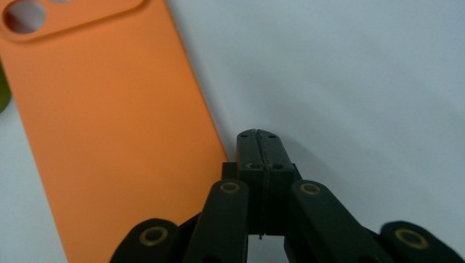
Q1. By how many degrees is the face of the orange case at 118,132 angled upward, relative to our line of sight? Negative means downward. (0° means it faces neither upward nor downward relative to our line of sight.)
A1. 7

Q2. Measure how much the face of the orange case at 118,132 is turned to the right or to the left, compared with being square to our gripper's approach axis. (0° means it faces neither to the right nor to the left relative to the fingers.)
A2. right by 6 degrees

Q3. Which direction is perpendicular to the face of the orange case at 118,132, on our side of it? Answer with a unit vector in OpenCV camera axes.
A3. (0.10, -0.11, -0.99)

